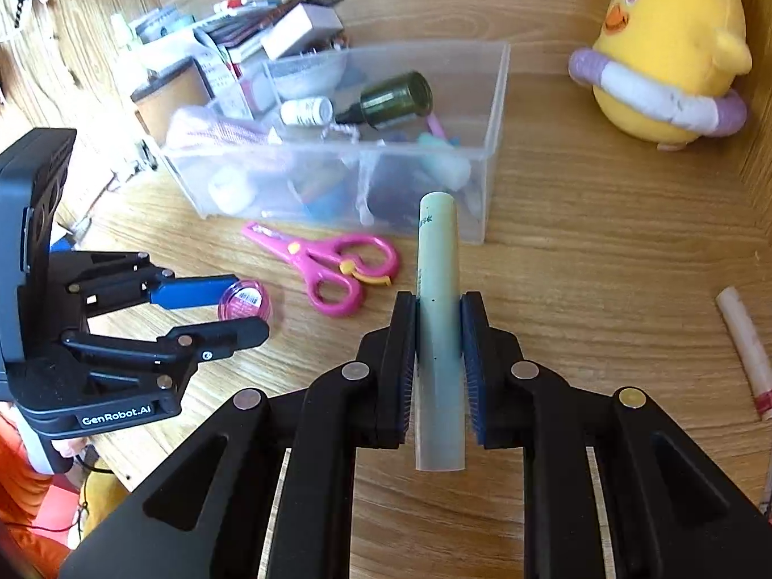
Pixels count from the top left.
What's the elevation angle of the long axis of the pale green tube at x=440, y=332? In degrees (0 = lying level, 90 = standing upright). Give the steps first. Ends: upper x=438, y=192; lower x=440, y=470
Axis, lower to upper (right, down, forward): x=0.06, y=-0.94, z=0.34
Up: x=-0.23, y=-0.53, z=-0.82
Result: 12 deg.
